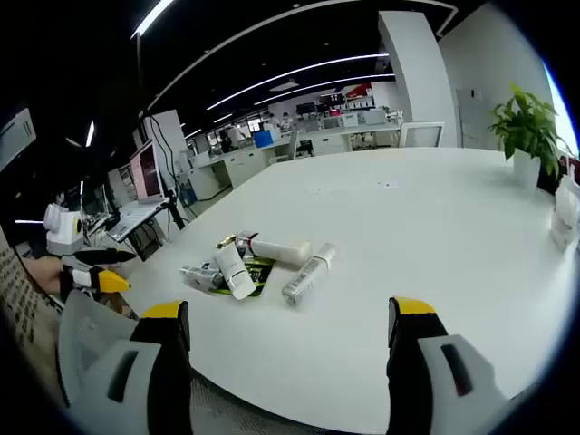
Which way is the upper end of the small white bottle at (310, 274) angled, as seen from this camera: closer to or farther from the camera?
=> Farther from the camera
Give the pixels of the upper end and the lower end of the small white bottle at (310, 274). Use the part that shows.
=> (334, 246) and (285, 301)
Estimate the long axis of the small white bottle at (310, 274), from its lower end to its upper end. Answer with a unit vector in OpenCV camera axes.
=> [0.62, -0.49, 0.61]
